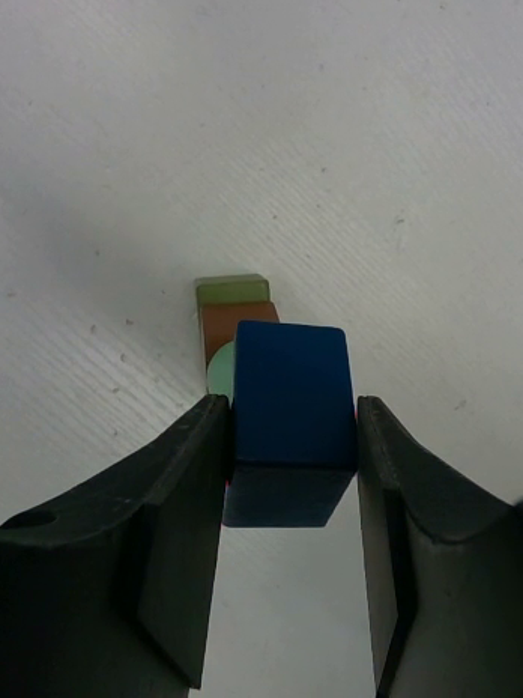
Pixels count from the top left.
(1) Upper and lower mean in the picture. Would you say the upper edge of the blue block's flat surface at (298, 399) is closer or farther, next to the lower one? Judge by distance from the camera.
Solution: farther
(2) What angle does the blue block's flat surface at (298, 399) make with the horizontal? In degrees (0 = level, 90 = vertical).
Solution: 46 deg
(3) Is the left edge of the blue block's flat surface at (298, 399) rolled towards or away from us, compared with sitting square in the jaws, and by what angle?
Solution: 9 deg towards
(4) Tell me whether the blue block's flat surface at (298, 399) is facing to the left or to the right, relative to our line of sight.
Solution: right
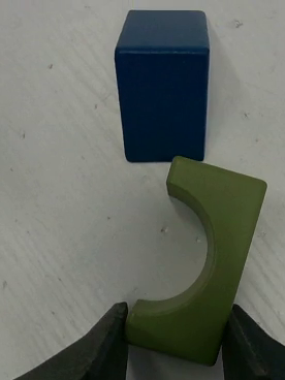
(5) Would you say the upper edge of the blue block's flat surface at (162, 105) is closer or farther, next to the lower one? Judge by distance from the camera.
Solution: closer
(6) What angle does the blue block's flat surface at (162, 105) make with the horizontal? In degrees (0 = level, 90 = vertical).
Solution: 45 deg
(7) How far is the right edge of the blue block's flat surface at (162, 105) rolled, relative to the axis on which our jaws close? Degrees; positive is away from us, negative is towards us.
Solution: -3
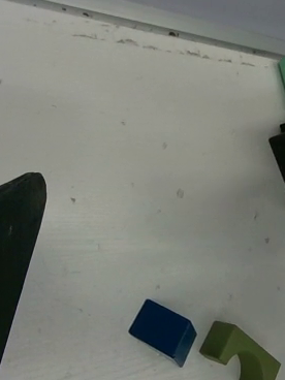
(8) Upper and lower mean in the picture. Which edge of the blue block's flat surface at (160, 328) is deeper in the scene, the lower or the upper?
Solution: upper
